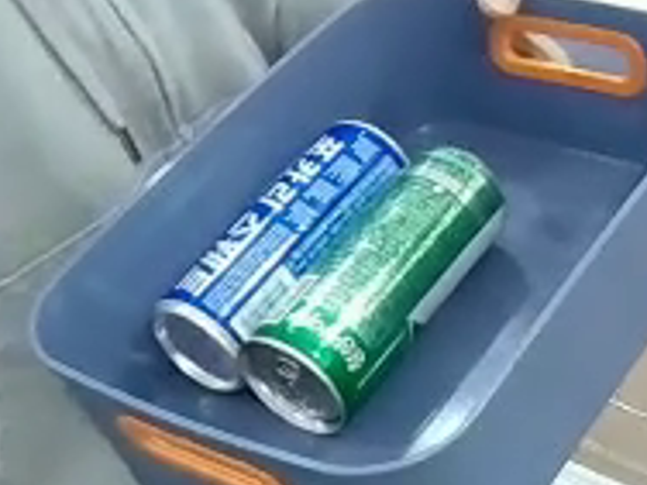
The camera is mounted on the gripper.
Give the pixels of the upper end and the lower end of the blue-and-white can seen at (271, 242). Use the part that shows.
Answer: (376, 126) and (170, 362)
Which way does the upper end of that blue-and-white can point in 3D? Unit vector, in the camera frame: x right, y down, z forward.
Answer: x=0.53, y=-0.64, z=0.55
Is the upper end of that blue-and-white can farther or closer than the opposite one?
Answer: farther
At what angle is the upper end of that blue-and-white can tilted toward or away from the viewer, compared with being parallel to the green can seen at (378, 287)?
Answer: away by 3°
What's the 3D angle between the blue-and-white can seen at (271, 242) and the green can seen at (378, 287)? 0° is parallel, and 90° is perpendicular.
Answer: 4°
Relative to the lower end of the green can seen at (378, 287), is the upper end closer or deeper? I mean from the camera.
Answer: deeper
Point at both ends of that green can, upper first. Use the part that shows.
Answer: (487, 166) and (272, 411)
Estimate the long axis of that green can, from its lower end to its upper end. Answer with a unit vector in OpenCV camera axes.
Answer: x=0.58, y=-0.64, z=0.51
